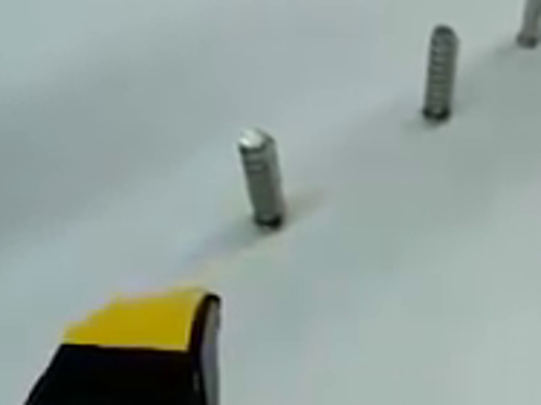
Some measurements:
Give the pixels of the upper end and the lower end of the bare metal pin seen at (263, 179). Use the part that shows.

(254, 130) and (273, 228)

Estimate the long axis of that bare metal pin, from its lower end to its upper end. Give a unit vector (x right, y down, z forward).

[-0.11, -0.63, -0.77]

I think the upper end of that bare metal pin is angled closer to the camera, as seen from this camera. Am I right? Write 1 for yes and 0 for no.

1

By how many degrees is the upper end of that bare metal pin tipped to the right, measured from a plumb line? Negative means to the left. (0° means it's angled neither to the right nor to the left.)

1

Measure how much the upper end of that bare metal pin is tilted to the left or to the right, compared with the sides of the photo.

to the left by 11 degrees

